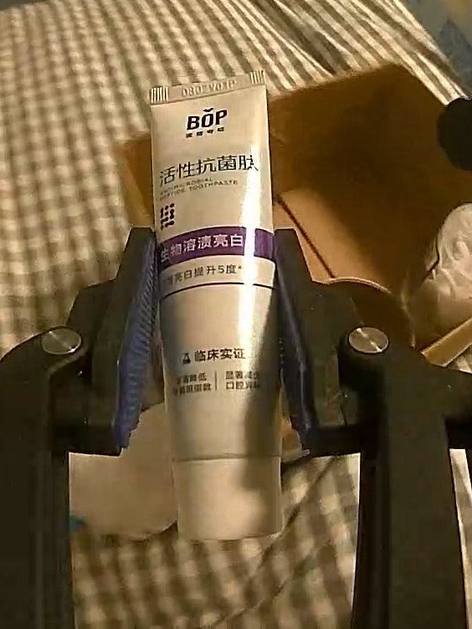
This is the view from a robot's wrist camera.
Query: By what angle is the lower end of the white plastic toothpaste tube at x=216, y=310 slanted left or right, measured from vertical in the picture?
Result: 5° right
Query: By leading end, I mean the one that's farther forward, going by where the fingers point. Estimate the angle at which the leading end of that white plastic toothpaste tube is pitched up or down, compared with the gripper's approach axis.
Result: 45° up
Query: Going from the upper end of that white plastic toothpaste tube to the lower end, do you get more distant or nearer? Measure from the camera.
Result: nearer
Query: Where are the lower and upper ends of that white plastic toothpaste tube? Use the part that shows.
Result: x=235, y=539 and x=197, y=76
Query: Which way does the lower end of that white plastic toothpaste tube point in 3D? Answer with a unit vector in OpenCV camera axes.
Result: x=0.09, y=0.99, z=-0.13
